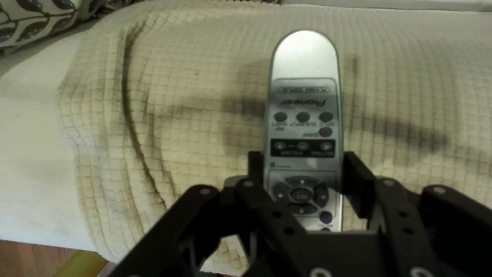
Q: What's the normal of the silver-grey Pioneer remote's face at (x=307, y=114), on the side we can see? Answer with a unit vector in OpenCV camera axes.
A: (-0.10, 0.07, -0.99)
